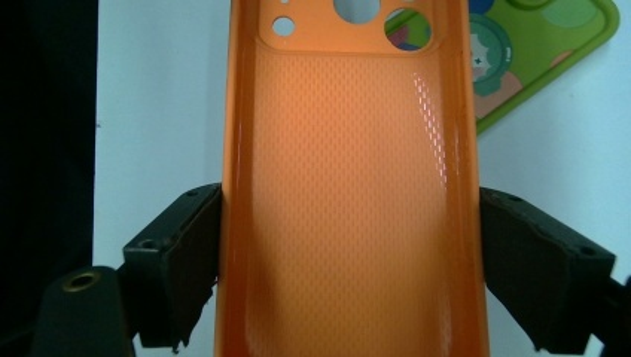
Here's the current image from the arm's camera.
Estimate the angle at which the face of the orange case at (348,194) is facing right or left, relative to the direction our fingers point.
0 degrees

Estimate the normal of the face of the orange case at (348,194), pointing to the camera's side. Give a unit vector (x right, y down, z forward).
x=0.01, y=-0.18, z=-0.98

